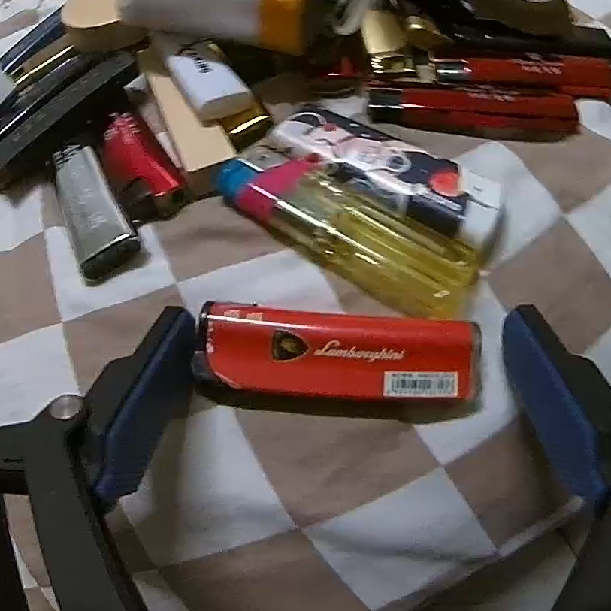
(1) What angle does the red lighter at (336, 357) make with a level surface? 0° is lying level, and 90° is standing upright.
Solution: 0 degrees
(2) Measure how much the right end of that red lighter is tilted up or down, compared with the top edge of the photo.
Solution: 4 degrees down
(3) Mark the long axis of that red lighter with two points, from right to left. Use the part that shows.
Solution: (477, 362) and (195, 340)
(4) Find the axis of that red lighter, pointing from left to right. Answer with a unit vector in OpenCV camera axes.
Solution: [0.99, 0.09, -0.07]
